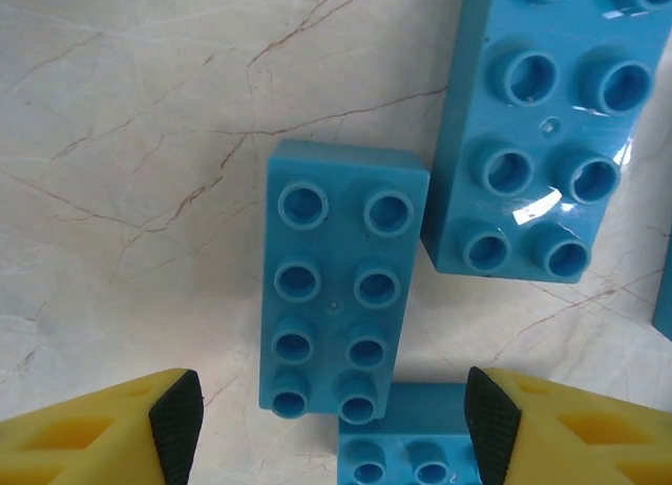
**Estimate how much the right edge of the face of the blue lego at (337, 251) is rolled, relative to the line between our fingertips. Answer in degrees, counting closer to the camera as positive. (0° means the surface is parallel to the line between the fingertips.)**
1

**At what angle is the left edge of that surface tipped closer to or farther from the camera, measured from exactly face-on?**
0°

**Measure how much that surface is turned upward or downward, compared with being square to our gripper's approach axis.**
4° up

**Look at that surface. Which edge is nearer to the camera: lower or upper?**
upper

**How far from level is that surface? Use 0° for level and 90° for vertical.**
1°

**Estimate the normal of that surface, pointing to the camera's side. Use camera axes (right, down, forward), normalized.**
(0.00, 0.40, -0.92)

